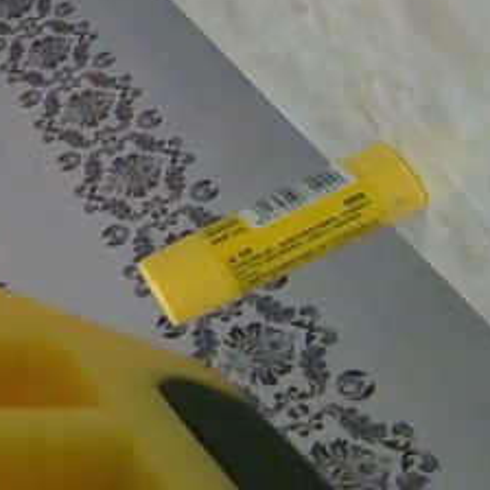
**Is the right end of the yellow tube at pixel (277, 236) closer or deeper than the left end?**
Deeper.

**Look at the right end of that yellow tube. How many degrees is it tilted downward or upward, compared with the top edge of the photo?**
27 degrees upward.

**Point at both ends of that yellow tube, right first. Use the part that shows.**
(408, 167) and (156, 299)

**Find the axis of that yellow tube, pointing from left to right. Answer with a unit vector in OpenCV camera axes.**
x=0.84, y=-0.51, z=0.16

